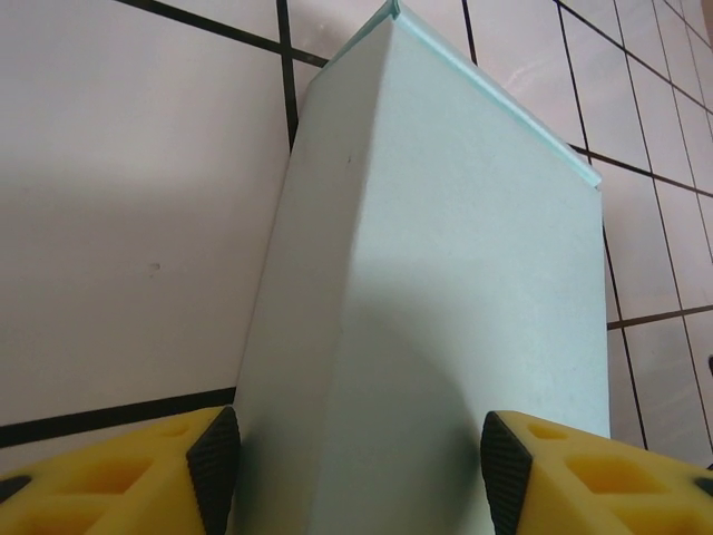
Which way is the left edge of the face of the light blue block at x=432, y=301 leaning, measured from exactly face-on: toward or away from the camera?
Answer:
Toward the camera
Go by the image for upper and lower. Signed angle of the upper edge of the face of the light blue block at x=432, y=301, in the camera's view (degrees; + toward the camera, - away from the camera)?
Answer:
-9
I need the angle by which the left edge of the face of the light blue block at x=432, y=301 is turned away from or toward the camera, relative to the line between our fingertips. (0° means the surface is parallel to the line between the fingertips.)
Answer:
37 deg toward the camera
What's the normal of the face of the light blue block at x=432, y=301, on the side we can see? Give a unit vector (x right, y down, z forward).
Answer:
x=0.60, y=-0.16, z=-0.78
